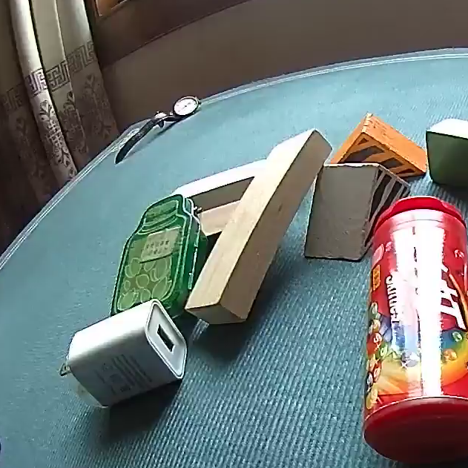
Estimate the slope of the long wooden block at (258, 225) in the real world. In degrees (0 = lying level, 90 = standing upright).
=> 17°.
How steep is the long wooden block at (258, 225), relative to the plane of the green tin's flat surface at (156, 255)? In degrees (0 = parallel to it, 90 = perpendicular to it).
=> 1°.
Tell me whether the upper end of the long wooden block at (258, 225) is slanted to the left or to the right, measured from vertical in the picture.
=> Right.
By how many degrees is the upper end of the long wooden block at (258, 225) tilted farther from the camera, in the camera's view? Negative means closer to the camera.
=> 28
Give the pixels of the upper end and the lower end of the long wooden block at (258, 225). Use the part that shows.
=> (315, 130) and (211, 325)
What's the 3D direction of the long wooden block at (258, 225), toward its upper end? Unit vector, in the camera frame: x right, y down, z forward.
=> [0.43, -0.81, 0.41]
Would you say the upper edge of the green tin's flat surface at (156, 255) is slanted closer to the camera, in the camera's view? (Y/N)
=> N
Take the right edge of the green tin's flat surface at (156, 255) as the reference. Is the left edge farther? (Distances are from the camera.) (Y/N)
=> Y
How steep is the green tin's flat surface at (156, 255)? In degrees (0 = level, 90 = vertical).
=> 18°.
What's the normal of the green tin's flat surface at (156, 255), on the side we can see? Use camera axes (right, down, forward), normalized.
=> [-0.44, -0.60, -0.67]
